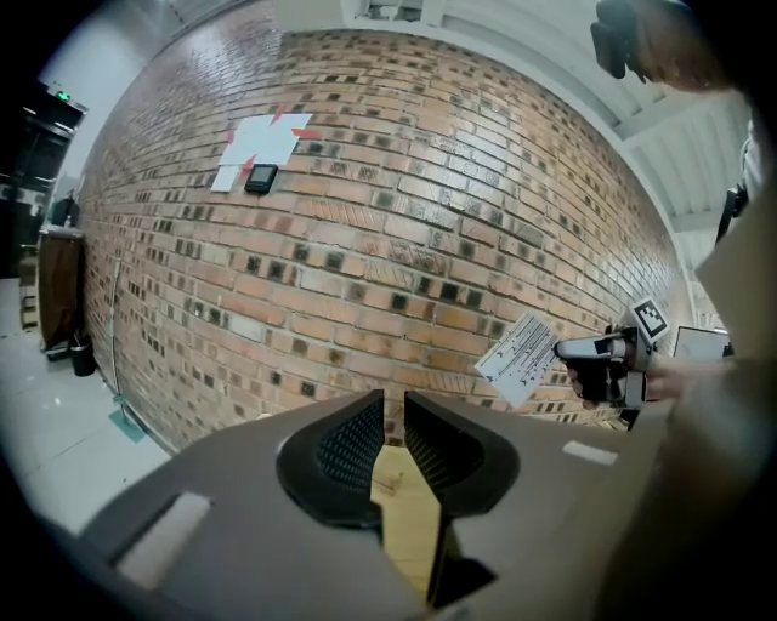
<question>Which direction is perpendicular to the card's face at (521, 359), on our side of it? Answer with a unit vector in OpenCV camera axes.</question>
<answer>(-0.36, -0.37, -0.86)</answer>
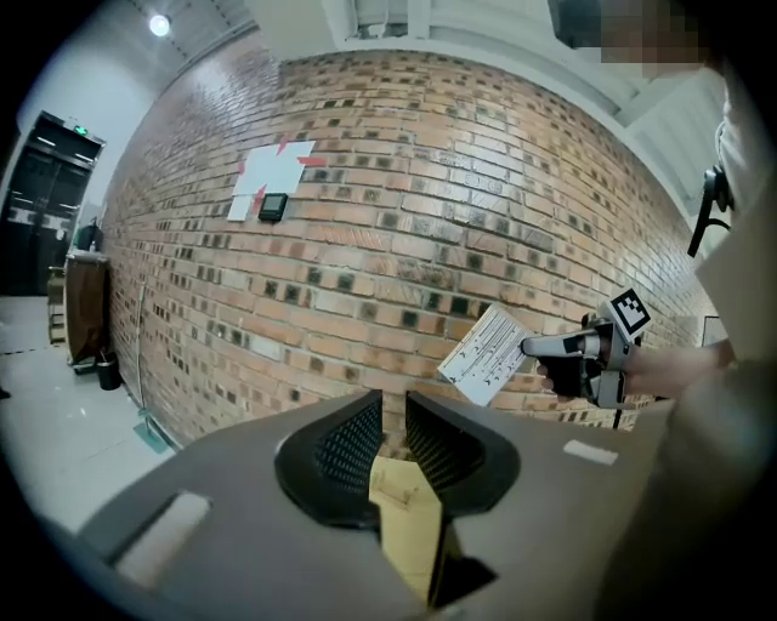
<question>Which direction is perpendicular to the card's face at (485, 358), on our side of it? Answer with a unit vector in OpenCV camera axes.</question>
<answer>(-0.39, -0.24, -0.89)</answer>
